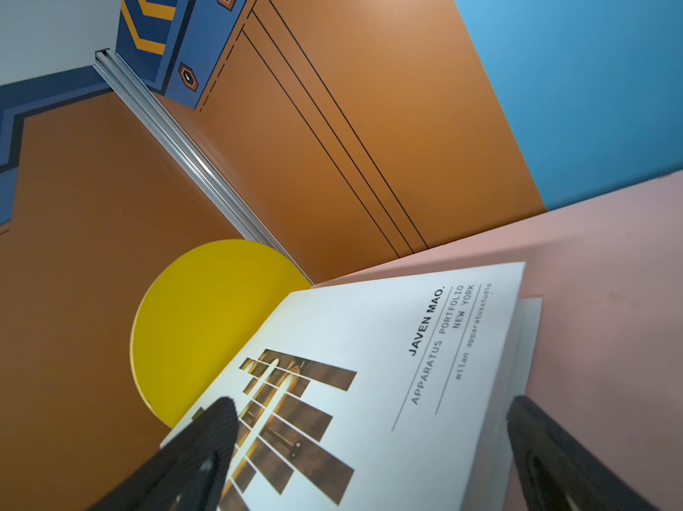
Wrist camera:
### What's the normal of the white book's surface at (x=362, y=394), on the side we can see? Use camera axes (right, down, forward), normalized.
x=-0.58, y=-0.73, z=-0.36

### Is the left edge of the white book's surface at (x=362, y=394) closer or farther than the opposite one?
farther

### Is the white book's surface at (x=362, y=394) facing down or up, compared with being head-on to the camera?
up

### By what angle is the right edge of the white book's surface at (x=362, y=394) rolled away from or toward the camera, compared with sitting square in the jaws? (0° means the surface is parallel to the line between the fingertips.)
33° toward

